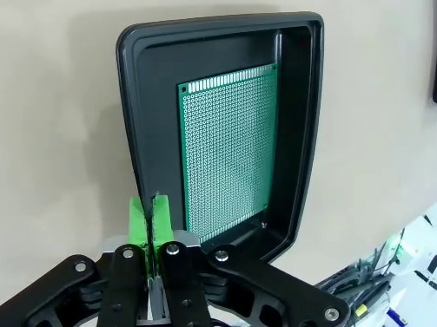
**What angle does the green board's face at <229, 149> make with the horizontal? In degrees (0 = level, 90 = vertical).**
12 degrees

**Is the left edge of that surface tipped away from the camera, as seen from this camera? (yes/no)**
no

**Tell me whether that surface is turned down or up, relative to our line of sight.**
down

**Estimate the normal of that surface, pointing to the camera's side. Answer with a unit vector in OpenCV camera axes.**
[0.61, 0.41, -0.68]

